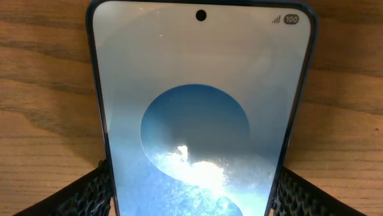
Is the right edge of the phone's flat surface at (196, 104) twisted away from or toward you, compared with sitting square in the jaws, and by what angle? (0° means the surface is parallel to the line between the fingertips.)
1° toward
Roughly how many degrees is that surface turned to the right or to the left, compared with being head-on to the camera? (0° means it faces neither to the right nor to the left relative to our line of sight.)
0°
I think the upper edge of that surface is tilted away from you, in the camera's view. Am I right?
no
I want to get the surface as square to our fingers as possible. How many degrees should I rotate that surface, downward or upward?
turn it 5° down
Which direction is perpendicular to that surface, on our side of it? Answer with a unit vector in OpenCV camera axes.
(-0.02, 0.36, -0.93)
